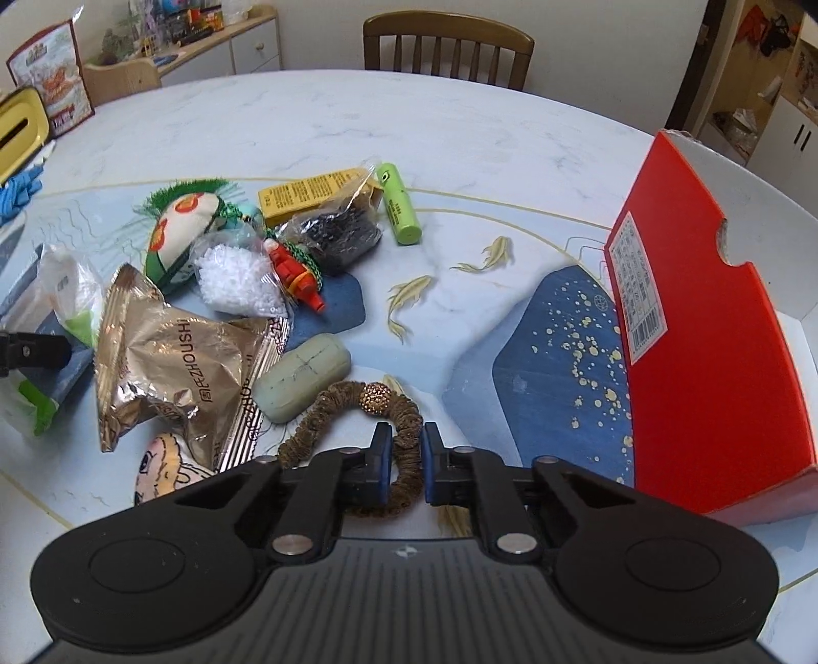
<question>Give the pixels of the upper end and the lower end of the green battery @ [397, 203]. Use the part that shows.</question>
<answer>[383, 161] and [412, 246]</answer>
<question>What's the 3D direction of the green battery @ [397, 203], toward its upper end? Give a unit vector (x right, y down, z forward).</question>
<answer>x=-0.22, y=-0.83, z=0.51</answer>
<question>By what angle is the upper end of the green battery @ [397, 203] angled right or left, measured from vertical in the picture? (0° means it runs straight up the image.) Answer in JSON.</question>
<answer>{"direction": "left", "degrees": 19}</answer>
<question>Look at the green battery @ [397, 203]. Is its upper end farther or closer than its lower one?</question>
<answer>farther</answer>
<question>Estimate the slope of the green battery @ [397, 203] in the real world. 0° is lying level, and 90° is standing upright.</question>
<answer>2 degrees</answer>
